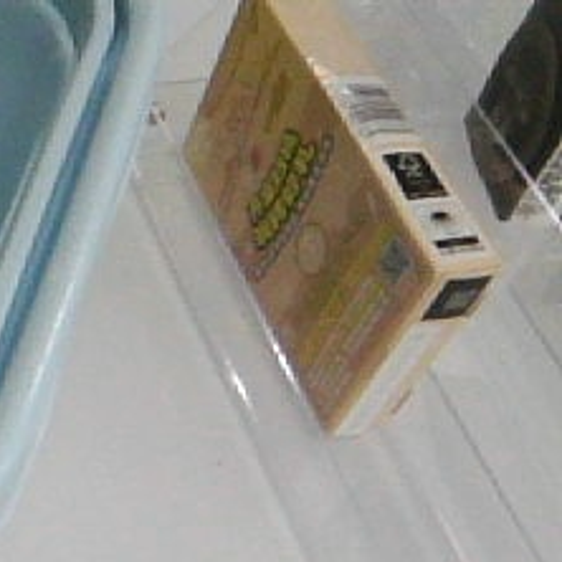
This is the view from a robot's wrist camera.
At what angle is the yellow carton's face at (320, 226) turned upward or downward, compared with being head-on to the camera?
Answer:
5 degrees downward
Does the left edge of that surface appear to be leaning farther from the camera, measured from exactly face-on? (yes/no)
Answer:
yes
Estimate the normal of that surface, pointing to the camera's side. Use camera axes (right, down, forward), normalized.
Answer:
[-0.85, 0.06, -0.52]
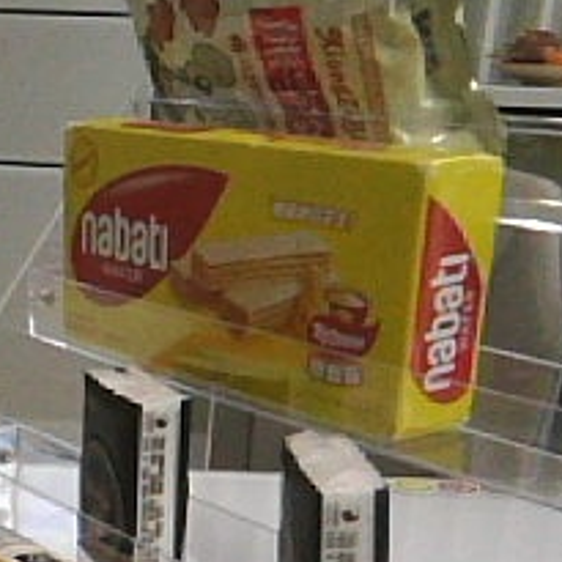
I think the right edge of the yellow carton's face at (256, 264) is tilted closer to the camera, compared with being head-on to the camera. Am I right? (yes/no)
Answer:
yes
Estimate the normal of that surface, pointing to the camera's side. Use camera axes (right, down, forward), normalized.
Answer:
[-0.71, 0.08, -0.69]
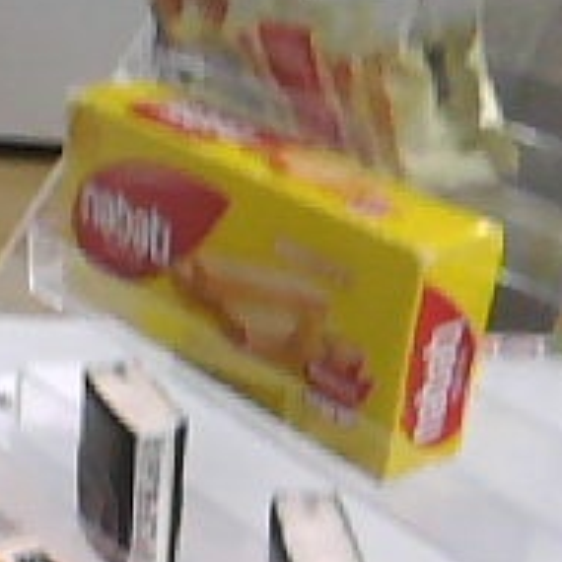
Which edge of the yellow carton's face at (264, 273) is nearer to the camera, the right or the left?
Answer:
the right edge
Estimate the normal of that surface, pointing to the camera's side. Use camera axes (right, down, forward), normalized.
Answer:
[-0.73, 0.22, -0.65]
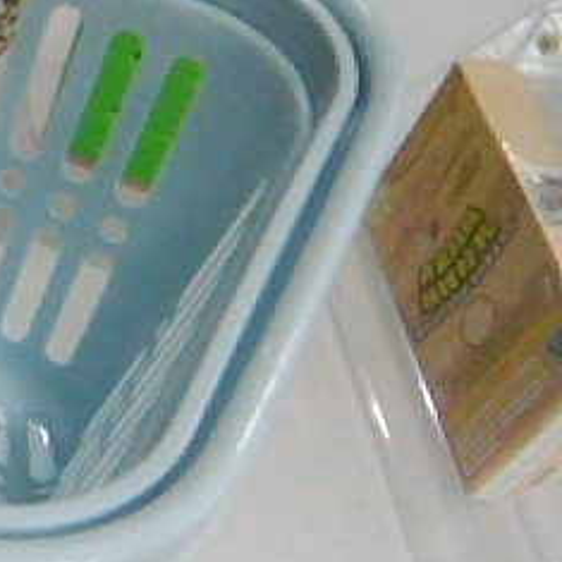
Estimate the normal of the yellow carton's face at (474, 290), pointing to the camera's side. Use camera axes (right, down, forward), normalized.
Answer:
[-0.88, -0.08, -0.46]
